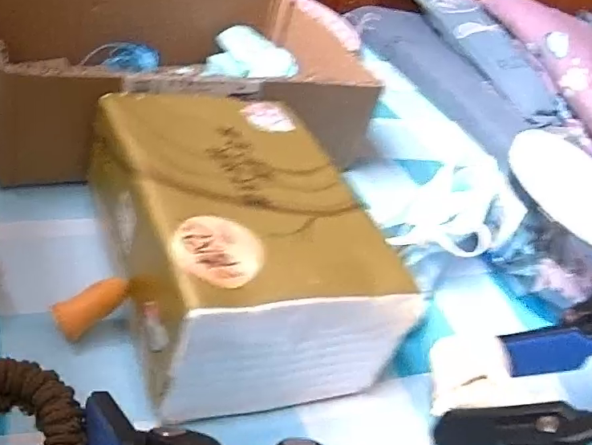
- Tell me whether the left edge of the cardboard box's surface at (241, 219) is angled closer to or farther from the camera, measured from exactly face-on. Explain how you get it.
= Normal (right, down, forward): x=0.31, y=-0.76, z=-0.57
Result: closer to the camera
